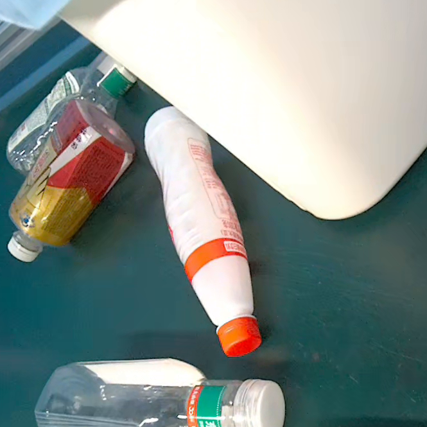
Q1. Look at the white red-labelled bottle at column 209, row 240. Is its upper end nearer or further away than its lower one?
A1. further away

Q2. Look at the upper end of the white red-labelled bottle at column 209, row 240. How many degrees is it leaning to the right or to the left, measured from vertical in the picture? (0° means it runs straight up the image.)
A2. 19 deg left

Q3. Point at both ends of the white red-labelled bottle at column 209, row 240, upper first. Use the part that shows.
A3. column 163, row 108 and column 248, row 353

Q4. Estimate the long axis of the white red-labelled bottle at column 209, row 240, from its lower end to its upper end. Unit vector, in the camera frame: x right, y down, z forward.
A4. [-0.29, -0.79, 0.54]

